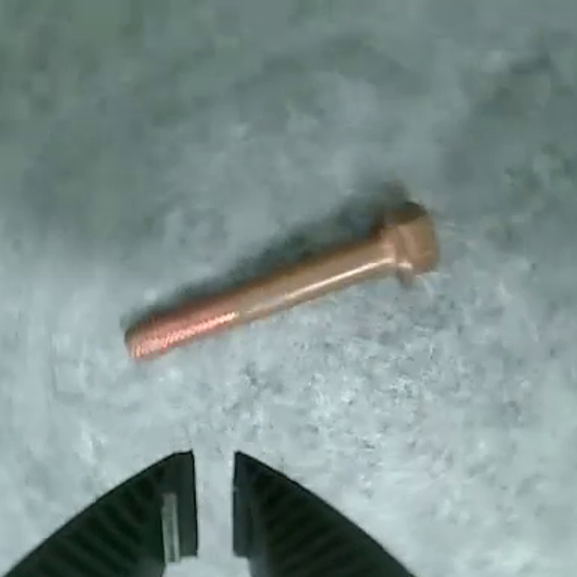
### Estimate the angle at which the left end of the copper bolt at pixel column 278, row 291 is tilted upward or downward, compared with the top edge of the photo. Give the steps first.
Ends: left column 126, row 345; right column 436, row 235
Result: 20 degrees down.

